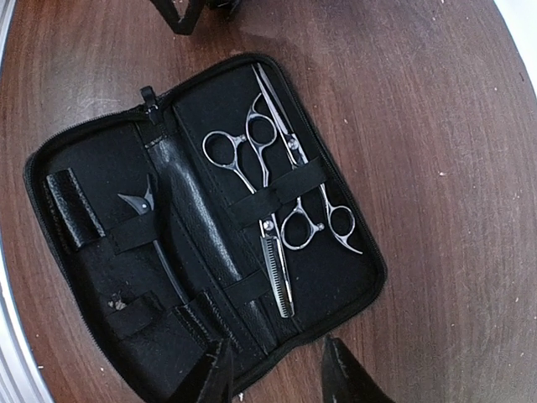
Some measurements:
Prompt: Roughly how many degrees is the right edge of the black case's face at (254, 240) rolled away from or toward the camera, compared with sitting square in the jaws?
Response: 10° away

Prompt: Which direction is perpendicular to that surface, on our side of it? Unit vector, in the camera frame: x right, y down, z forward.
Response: x=0.14, y=-0.04, z=-0.99

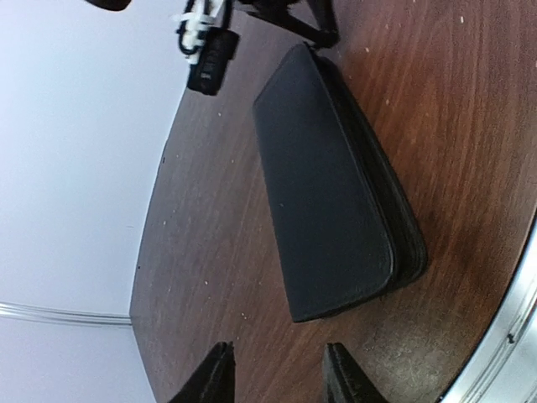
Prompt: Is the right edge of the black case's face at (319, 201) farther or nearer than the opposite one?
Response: nearer

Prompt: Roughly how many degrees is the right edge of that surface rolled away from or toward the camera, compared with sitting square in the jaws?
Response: 55° toward

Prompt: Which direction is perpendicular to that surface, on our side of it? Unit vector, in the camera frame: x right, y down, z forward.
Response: x=-0.84, y=-0.15, z=-0.52

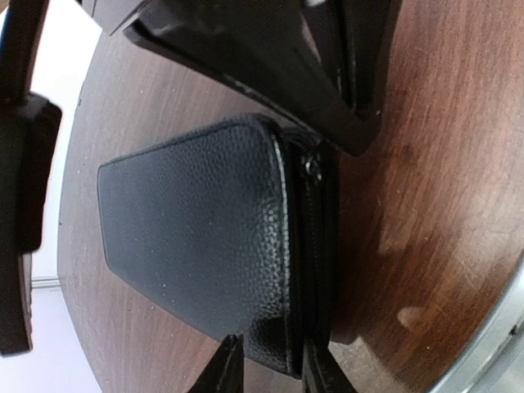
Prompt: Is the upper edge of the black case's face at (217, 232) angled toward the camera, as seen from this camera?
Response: yep

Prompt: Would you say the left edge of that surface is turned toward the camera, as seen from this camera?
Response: nope

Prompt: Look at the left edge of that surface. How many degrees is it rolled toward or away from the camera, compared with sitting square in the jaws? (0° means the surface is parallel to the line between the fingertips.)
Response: 40° away

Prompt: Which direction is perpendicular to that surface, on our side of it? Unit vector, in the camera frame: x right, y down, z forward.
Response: x=-0.67, y=0.09, z=-0.74

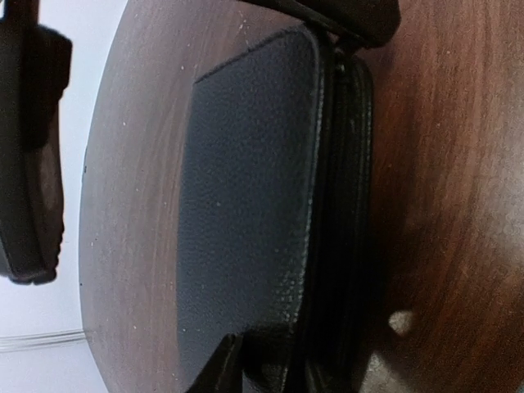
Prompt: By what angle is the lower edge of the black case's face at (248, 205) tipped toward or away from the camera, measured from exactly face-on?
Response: 2° toward

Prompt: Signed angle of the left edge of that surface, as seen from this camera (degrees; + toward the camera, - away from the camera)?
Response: -53

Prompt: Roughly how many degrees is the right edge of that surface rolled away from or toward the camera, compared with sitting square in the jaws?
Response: 48° toward

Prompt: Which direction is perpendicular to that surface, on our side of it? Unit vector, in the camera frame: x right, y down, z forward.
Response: x=-0.76, y=-0.04, z=-0.65

